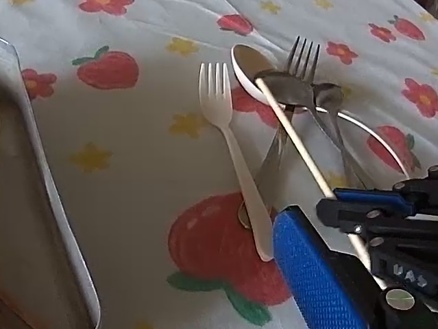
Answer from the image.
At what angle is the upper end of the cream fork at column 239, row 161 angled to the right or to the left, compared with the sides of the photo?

To the left by 20 degrees

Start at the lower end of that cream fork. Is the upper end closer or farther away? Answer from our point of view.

Farther away

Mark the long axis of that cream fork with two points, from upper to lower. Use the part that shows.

column 201, row 64 and column 272, row 259

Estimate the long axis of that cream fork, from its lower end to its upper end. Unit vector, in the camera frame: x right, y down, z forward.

(-0.25, -0.76, 0.60)

